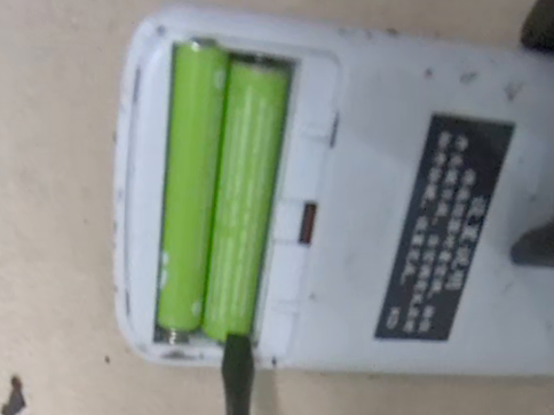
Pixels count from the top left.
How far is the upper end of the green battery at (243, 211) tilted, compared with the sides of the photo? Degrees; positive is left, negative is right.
-7

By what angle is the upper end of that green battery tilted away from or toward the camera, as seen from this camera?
2 deg toward

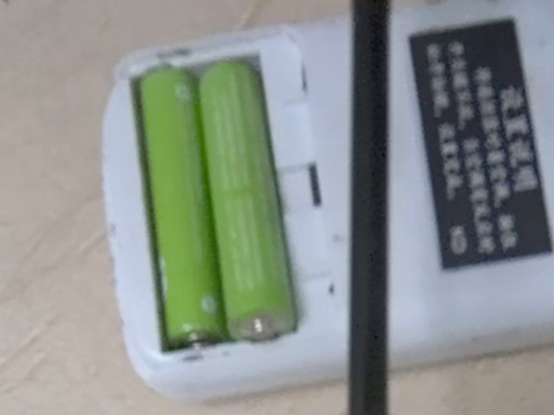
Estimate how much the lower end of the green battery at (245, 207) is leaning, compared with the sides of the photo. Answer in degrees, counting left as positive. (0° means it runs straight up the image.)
-8

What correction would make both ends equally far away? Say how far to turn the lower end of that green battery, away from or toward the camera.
turn it 29 deg away from the camera

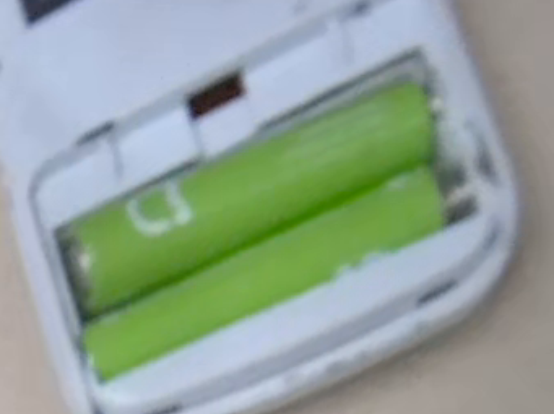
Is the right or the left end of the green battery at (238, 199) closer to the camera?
left

